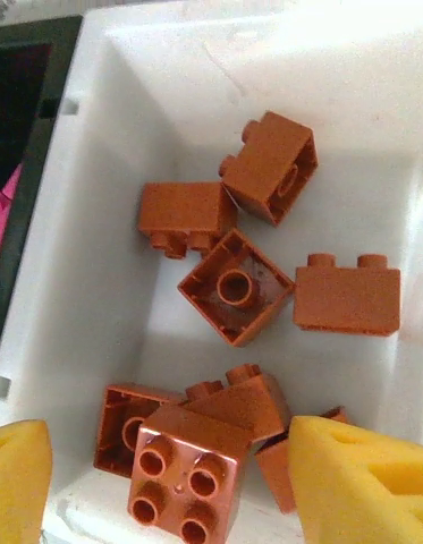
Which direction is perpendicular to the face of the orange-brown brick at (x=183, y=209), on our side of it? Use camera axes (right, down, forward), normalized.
[-0.27, -0.23, -0.94]
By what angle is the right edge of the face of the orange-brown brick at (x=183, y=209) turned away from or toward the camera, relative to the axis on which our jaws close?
21 deg toward the camera
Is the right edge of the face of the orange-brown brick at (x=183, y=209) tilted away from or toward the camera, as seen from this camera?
toward the camera
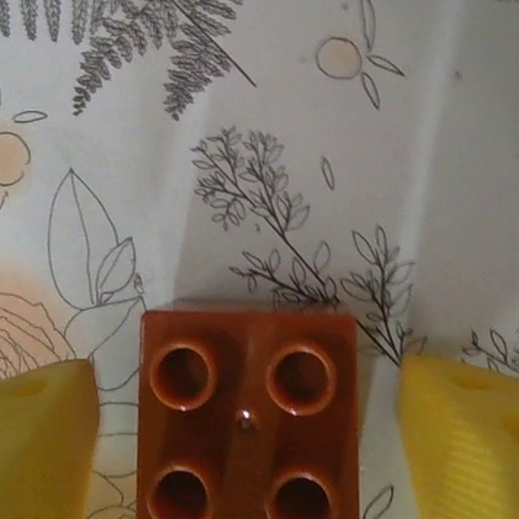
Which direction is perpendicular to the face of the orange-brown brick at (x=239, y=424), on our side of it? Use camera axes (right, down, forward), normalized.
[-0.09, -0.01, -1.00]
